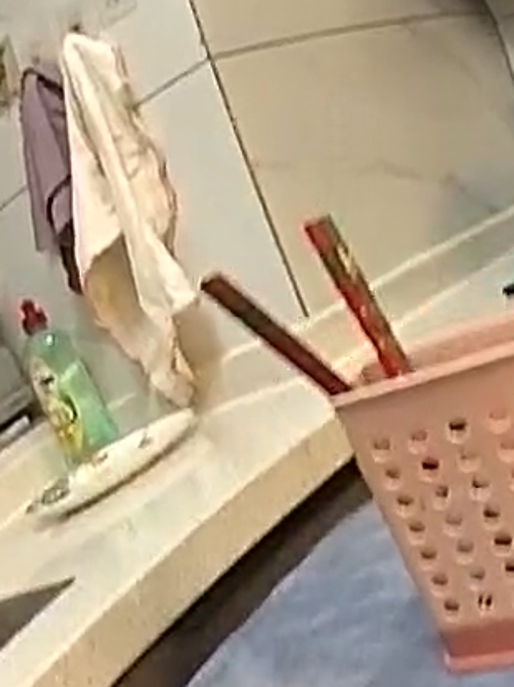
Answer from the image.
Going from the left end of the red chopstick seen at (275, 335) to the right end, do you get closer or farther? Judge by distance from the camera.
farther
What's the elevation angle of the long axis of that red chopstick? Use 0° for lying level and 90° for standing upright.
65°
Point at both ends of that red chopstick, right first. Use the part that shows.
(345, 395) and (206, 277)
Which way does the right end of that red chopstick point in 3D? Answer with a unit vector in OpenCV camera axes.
(0.76, 0.64, 0.14)
